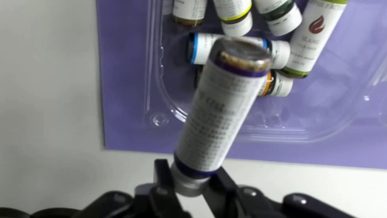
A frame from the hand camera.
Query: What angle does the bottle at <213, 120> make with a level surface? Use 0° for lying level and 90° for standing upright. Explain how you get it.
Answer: Ends: upper <249, 38>; lower <181, 194>
Axis, lower to upper (right, down, forward): [0.29, -0.81, -0.51]
Up: [0.08, 0.53, -0.85]
Result: 2 degrees.
